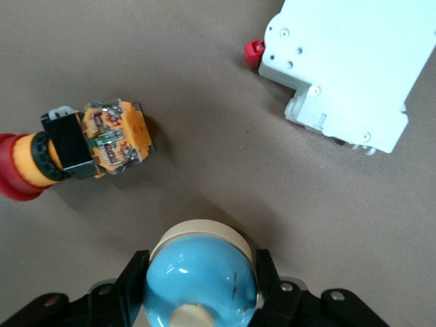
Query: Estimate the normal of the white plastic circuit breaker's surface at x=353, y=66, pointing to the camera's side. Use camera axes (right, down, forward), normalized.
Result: (-0.10, 0.20, -0.97)
